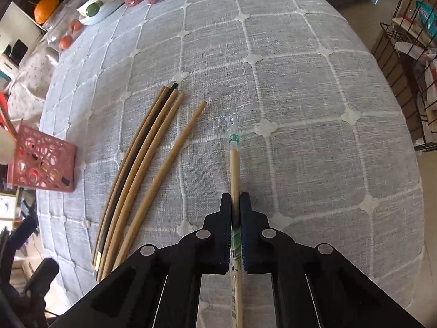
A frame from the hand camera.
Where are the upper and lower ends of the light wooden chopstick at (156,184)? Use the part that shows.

(206,101) and (116,270)

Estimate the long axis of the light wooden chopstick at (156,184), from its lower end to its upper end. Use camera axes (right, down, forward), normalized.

[0.51, -0.86, 0.01]

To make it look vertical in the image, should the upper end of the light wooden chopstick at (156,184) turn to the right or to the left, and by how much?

Turn it 28° left.

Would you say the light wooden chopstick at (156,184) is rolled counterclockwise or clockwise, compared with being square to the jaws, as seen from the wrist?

CW.

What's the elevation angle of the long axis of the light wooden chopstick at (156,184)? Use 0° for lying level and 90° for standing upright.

2°.

